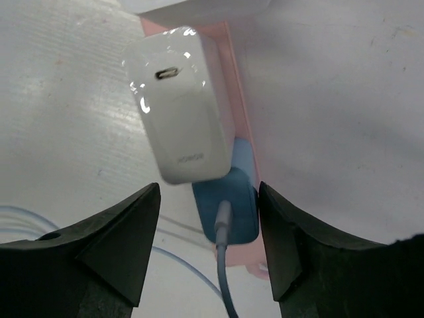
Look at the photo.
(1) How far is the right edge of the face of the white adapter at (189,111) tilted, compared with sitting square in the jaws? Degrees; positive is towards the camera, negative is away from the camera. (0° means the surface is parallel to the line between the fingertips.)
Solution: -5
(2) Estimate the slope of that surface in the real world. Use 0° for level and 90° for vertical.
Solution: 6°
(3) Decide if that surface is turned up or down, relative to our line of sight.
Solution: Down
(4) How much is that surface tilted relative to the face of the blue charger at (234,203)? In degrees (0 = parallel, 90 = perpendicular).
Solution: 4°
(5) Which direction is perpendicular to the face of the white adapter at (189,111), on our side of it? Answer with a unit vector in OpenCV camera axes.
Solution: [0.06, 0.33, -0.94]
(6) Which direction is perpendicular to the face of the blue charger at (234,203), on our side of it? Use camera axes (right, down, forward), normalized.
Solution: [0.00, 0.34, -0.94]
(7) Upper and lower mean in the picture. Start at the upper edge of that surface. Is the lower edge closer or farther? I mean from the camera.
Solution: Farther
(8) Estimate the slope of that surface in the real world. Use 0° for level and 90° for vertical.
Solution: 2°
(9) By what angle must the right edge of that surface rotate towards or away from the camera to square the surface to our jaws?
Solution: Turn it 2° towards the camera
